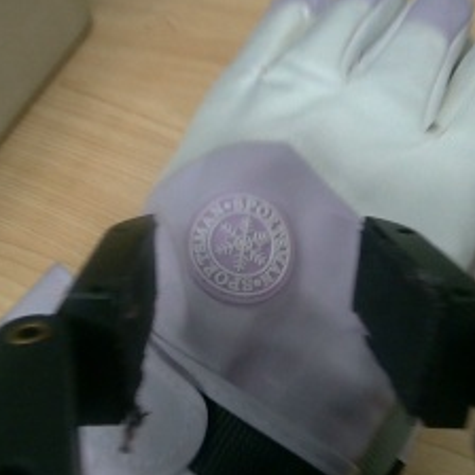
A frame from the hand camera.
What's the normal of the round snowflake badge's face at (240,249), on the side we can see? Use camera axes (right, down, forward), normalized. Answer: (-0.05, -0.22, -0.97)
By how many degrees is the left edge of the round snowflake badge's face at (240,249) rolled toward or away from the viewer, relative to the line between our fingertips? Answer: away by 7°
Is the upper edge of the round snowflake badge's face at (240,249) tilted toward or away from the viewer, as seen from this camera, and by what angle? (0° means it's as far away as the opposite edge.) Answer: away by 11°
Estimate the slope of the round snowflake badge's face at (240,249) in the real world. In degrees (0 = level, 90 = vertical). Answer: 15°
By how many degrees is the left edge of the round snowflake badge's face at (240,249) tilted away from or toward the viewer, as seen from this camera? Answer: away by 3°
